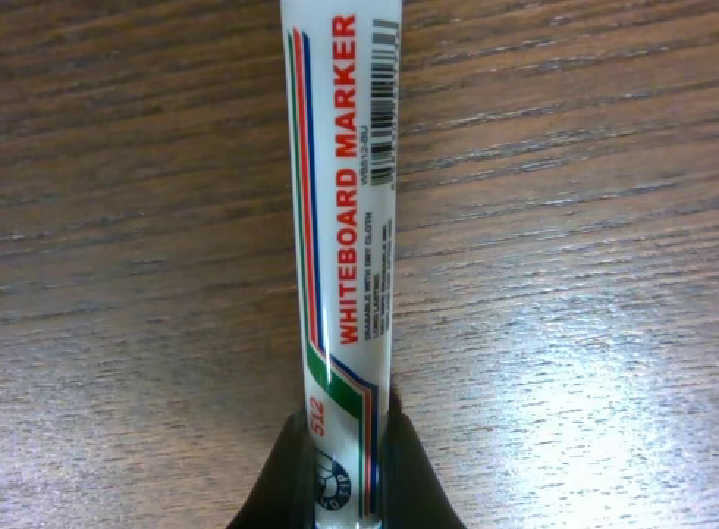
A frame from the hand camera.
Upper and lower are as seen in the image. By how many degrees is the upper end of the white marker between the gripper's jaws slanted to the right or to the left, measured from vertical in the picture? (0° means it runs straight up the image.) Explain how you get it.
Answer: Ends: upper x=342, y=0; lower x=349, y=528
Result: 1° left.
